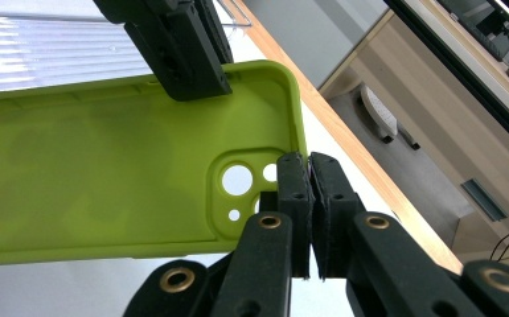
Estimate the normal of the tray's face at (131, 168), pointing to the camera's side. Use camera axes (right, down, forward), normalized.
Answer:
[-0.15, -0.26, -0.95]
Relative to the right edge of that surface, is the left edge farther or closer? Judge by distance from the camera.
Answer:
Farther
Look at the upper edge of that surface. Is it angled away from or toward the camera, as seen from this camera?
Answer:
Away
